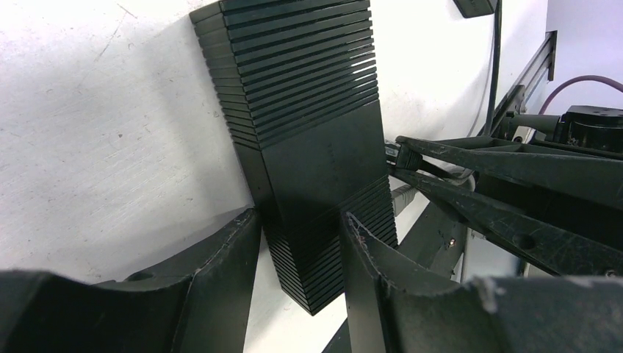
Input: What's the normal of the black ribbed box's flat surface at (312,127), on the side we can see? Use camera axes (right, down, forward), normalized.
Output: x=0.61, y=0.23, z=-0.75
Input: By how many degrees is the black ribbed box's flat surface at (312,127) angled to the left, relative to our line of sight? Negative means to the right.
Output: -38
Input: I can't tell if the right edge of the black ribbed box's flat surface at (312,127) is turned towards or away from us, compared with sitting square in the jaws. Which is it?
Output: away from us
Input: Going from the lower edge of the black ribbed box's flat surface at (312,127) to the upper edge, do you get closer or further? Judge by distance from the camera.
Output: closer
